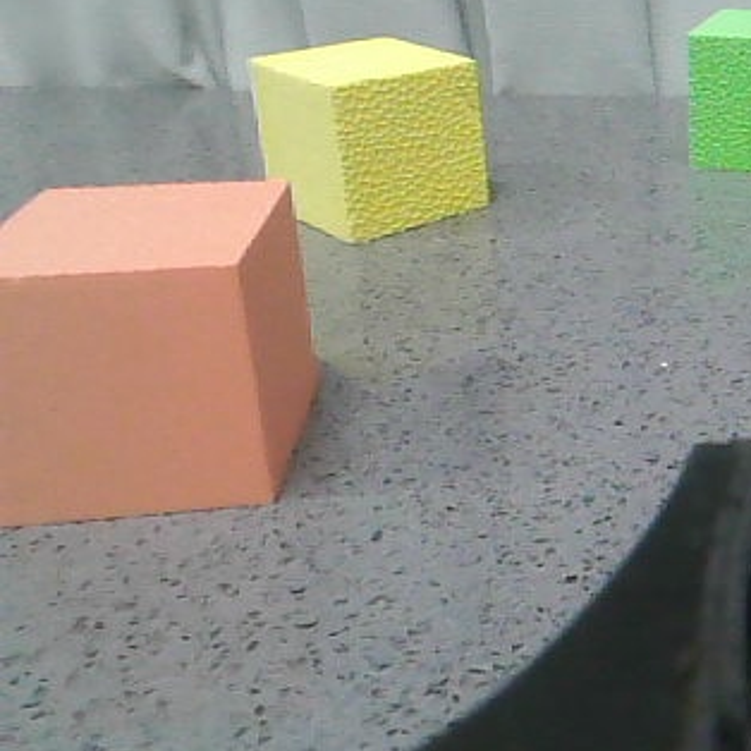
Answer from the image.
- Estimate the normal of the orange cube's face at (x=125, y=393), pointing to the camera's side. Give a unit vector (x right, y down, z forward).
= x=-0.09, y=0.47, z=-0.88
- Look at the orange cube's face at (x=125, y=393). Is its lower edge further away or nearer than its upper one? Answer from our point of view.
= Further away
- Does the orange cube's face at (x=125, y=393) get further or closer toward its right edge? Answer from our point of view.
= Closer
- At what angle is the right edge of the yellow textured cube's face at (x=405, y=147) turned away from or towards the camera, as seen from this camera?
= 32 degrees away from the camera
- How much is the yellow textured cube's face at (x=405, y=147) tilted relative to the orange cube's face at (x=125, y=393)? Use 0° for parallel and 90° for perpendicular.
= 36 degrees
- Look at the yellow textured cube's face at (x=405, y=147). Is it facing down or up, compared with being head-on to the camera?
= Down
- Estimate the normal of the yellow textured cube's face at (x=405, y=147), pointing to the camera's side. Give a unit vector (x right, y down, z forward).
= x=0.50, y=0.34, z=-0.80
